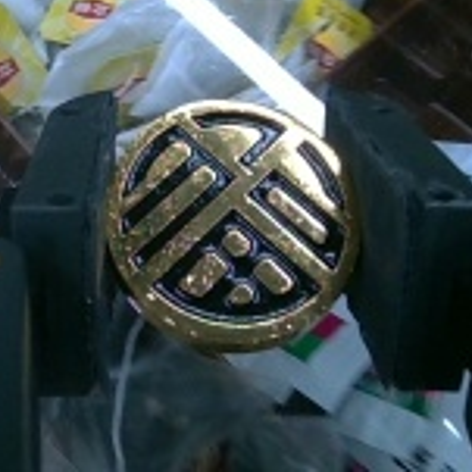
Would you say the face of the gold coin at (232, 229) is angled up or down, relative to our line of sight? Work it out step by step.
Normal (right, down, forward): (0.00, -0.33, -0.95)
Result: up
